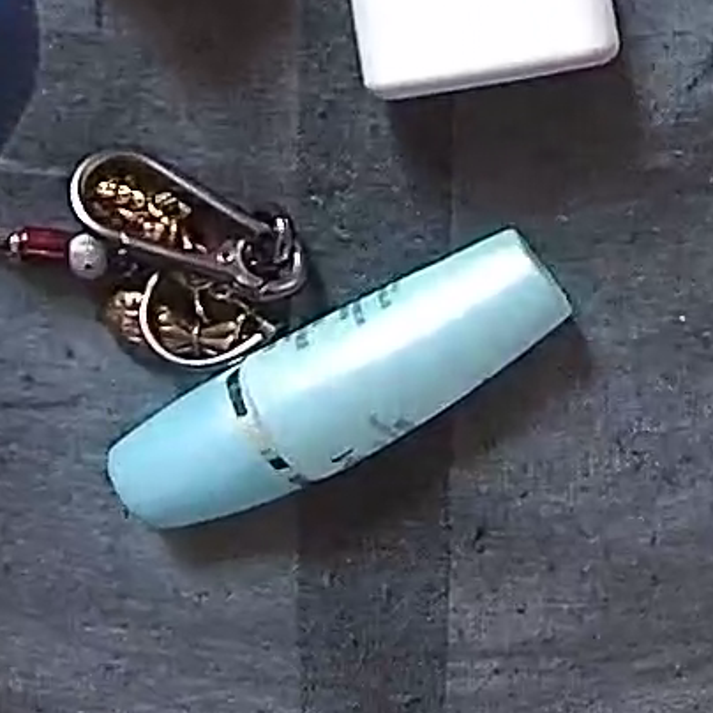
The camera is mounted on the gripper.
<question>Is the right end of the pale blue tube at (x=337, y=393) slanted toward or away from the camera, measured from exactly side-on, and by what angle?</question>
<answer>Toward by 13°.</answer>
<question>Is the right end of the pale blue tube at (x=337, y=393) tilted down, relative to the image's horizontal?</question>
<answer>Nope.</answer>
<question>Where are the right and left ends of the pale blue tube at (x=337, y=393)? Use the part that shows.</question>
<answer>(x=545, y=269) and (x=120, y=499)</answer>
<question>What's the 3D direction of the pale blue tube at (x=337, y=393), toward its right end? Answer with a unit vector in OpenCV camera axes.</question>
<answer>x=0.84, y=-0.52, z=-0.18</answer>
